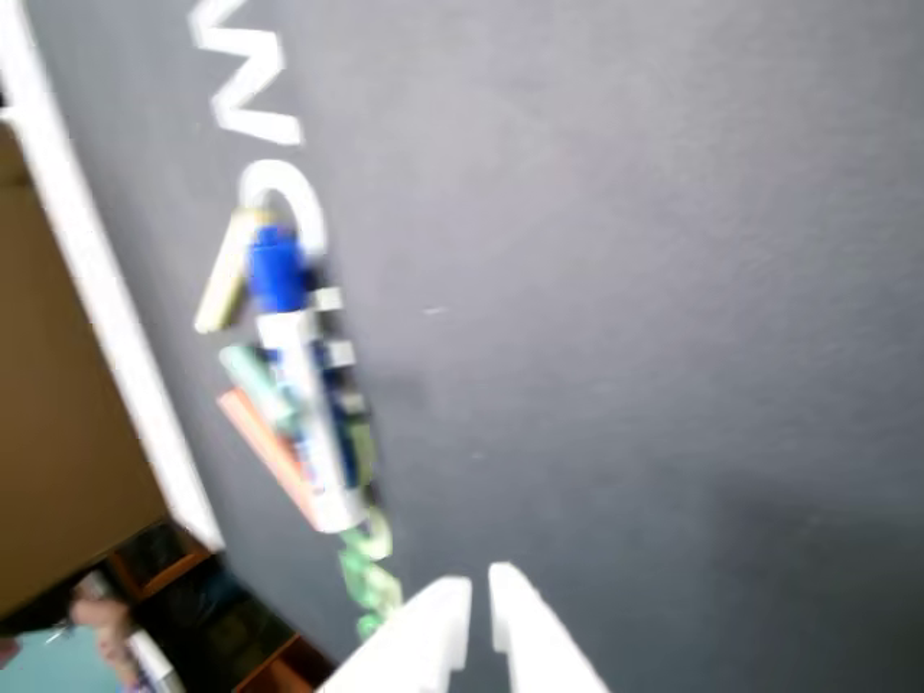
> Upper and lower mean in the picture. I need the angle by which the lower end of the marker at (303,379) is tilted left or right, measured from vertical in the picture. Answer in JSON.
{"direction": "right", "degrees": 15}
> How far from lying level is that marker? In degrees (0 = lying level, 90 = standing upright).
1 degree
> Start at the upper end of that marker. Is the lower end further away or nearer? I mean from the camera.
further away
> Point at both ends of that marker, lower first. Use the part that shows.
(342,531) and (263,226)
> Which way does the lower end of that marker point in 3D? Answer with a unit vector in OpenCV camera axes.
[0.12, 0.93, 0.35]
